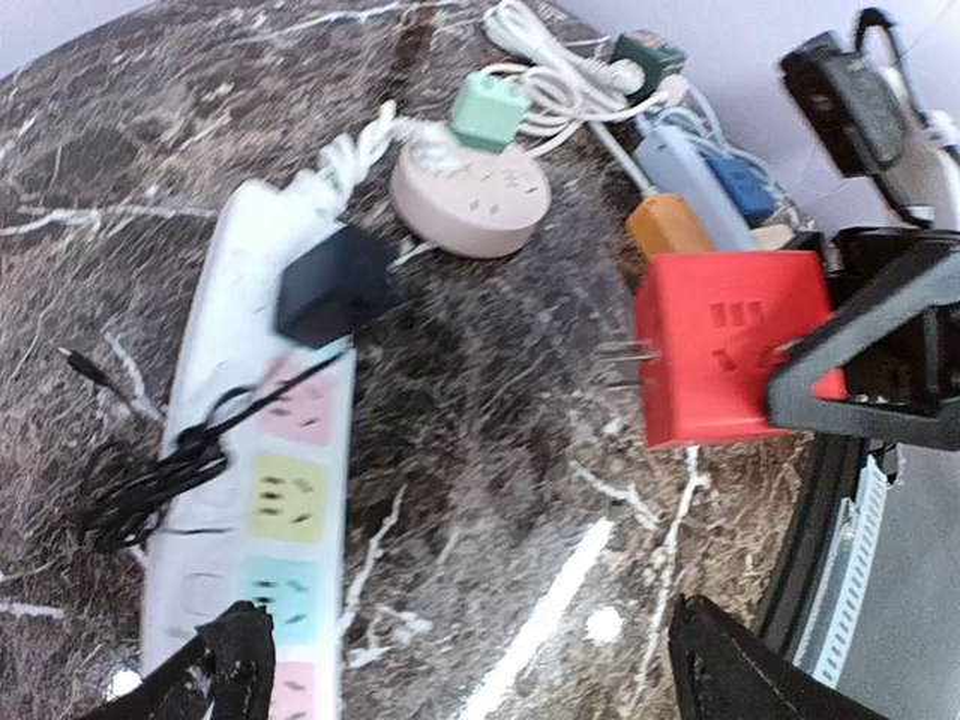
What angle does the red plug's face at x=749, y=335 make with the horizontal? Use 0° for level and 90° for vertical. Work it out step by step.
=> Normal (right, down, forward): (-0.17, -0.22, -0.96)
Up: (0.33, -0.40, -0.86)
Result: 32°
